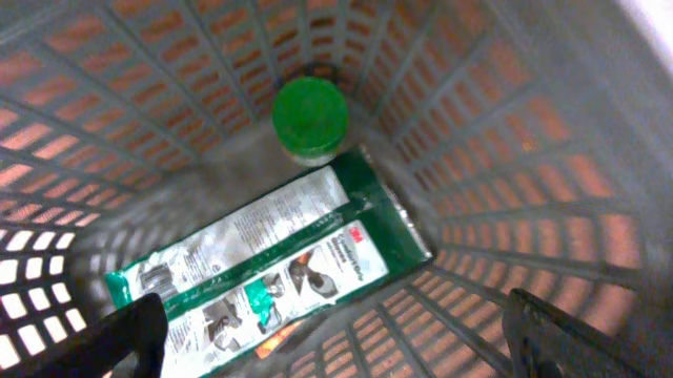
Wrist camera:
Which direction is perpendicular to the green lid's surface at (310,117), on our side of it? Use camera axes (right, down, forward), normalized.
[0.06, -0.10, -0.99]
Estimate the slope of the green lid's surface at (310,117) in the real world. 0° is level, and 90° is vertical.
7 degrees
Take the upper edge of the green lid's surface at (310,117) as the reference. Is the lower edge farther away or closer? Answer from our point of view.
closer
